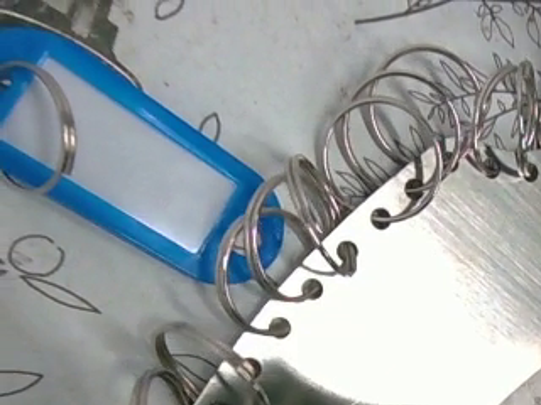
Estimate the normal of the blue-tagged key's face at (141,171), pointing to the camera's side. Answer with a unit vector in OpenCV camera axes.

[0.19, -0.12, -0.97]

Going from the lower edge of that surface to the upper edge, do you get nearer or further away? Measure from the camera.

further away

